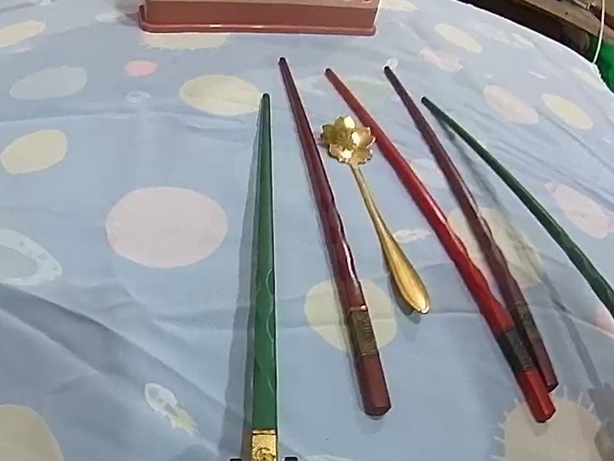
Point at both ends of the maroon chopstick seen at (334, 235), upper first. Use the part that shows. (281, 57) and (379, 416)
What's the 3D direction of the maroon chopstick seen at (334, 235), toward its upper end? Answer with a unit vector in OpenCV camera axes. x=-0.16, y=-0.72, z=0.68
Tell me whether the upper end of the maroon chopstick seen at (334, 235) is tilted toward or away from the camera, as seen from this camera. away from the camera
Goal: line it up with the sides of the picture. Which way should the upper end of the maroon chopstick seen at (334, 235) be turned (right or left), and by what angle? turn it 15° right
